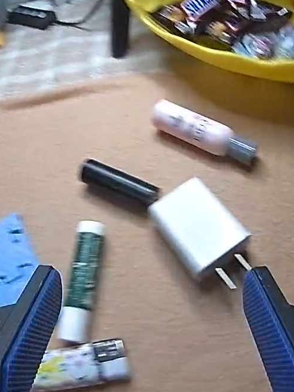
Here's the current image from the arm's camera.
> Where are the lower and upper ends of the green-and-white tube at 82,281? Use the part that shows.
70,341 and 96,221
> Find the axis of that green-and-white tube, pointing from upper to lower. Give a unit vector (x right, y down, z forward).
(-0.16, 0.88, -0.45)
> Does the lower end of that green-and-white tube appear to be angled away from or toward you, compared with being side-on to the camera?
Toward.
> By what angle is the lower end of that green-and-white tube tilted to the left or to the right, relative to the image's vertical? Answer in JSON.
{"direction": "left", "degrees": 13}
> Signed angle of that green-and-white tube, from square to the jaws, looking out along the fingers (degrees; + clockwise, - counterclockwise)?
12
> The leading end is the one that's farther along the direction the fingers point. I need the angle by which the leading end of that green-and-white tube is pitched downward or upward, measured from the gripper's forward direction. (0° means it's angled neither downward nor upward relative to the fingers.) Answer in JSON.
{"direction": "up", "degrees": 45}
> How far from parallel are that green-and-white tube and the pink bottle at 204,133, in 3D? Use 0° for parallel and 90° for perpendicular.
67 degrees.
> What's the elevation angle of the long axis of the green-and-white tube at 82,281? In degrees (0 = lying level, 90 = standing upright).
0 degrees.
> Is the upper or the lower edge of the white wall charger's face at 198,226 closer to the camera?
Lower.
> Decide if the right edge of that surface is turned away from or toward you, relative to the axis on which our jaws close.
Toward.
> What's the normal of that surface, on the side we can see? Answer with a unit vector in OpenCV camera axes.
(-0.19, -0.47, -0.86)
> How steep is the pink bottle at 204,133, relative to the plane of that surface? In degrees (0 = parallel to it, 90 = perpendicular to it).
7 degrees.
